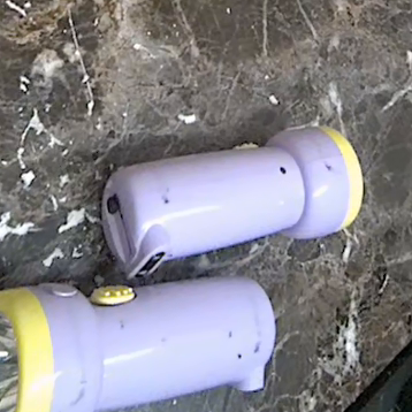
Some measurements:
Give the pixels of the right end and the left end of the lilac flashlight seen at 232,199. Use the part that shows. 360,169 and 102,229
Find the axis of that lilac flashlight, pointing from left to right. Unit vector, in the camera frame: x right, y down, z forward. x=0.82, y=-0.16, z=0.55
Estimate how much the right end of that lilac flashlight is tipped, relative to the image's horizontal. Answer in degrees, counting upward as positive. 13
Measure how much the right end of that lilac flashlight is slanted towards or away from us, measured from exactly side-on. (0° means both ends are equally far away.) Away from us by 36 degrees.
